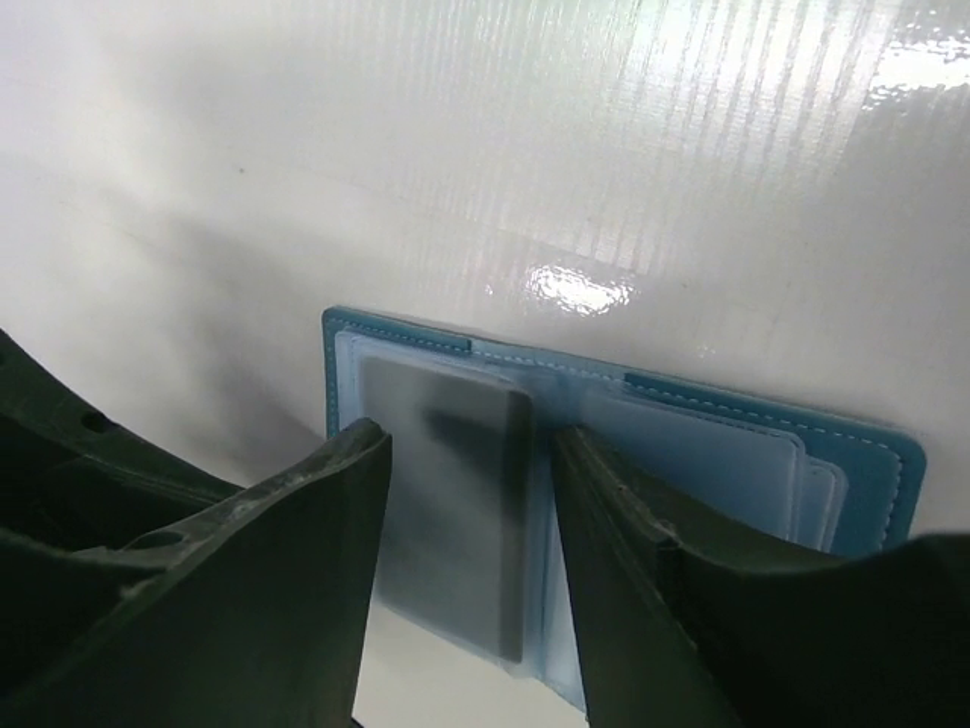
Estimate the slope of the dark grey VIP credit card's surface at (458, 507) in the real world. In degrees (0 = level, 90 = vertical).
2 deg.
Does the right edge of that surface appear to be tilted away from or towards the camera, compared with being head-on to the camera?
Towards the camera.
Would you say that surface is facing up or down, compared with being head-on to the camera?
Down.
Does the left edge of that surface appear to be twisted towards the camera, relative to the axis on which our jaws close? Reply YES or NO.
NO
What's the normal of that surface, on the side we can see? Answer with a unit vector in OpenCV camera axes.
(-0.56, 0.27, -0.79)
